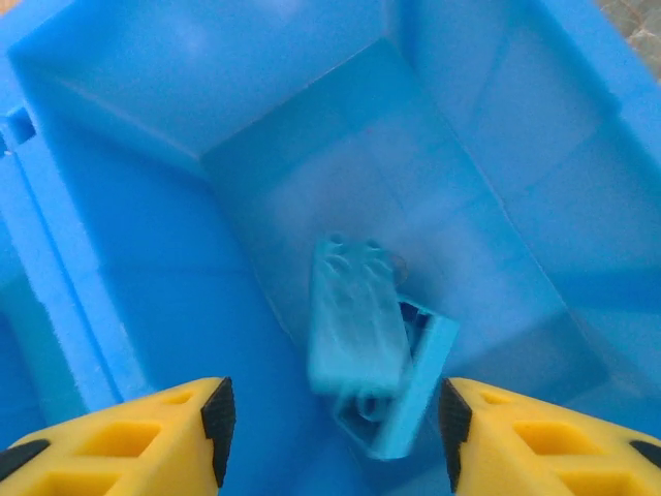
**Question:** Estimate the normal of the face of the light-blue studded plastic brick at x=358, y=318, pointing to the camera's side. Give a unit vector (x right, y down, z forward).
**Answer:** (0.18, -0.35, -0.92)

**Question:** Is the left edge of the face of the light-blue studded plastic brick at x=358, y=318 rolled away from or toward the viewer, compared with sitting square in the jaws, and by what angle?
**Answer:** toward by 11 degrees

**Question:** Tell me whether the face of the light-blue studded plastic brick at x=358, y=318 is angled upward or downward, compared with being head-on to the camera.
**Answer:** up

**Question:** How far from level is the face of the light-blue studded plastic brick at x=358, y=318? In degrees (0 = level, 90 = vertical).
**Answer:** 27 degrees

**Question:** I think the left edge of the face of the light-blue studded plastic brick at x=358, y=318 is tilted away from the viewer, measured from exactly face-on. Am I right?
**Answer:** no

